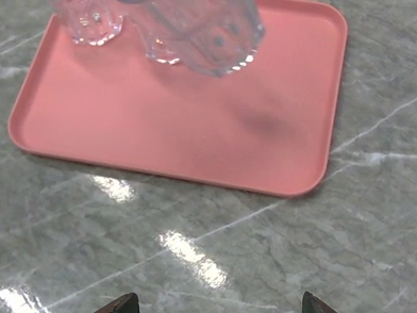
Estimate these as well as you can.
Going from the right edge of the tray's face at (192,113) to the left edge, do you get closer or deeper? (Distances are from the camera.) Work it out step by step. Normal (right, down, forward): (-0.10, -0.49, -0.86)
Result: deeper
